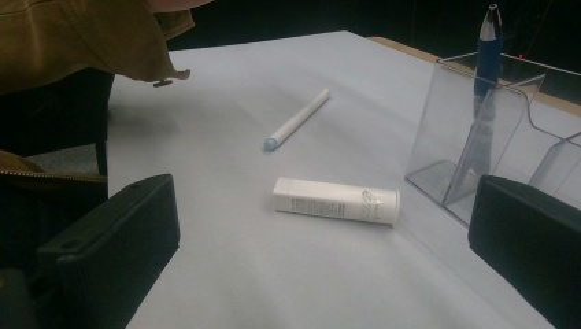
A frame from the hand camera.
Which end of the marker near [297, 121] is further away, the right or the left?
The right end
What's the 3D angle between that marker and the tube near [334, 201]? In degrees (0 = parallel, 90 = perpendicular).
75 deg
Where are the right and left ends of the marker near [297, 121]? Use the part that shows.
[330, 91] and [265, 150]
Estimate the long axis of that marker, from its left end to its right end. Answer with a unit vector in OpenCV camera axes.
(0.47, -0.51, 0.72)
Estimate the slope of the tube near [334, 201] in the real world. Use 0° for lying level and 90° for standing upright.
2 deg
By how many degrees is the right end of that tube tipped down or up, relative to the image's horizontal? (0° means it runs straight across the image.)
Down by 8 deg
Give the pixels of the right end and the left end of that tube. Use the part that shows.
[399, 211] and [272, 192]
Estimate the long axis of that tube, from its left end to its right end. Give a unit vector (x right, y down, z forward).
(0.97, 0.12, -0.20)
